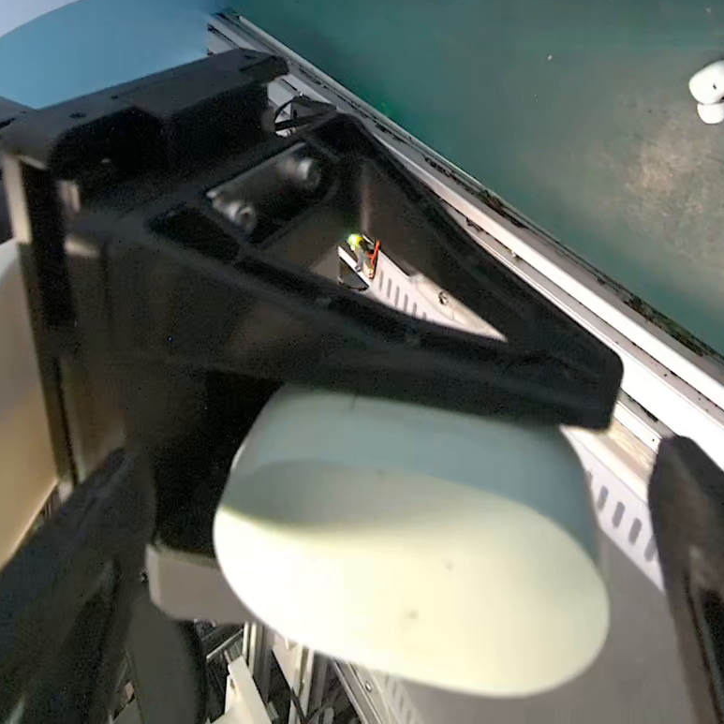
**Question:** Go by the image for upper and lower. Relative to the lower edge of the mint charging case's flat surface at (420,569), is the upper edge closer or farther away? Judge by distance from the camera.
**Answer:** closer

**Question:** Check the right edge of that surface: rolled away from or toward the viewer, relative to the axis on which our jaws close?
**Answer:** toward

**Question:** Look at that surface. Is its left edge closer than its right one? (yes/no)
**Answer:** no

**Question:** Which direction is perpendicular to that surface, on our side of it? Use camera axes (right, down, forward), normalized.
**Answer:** (-0.25, 0.56, -0.79)

